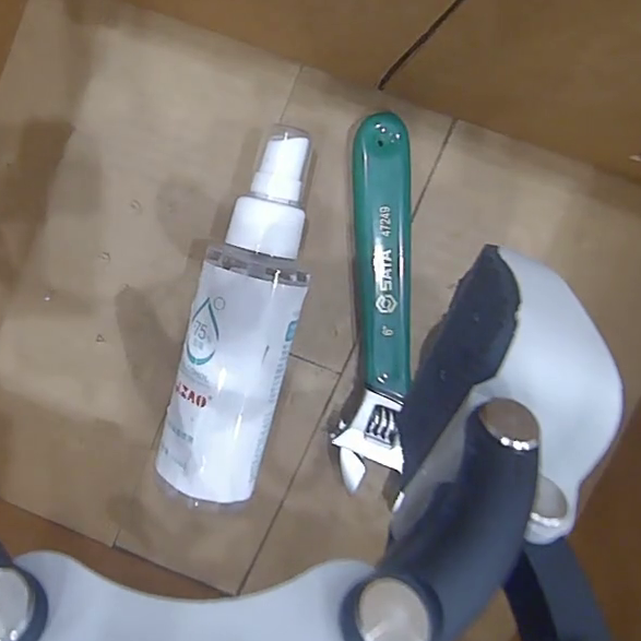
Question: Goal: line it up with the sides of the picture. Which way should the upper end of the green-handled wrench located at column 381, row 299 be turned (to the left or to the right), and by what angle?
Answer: turn it left by 1°

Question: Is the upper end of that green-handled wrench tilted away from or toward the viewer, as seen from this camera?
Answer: toward

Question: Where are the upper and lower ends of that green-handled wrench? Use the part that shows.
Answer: column 381, row 112 and column 377, row 494

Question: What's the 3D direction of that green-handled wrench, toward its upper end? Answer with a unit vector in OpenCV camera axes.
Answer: [0.01, -0.98, -0.20]

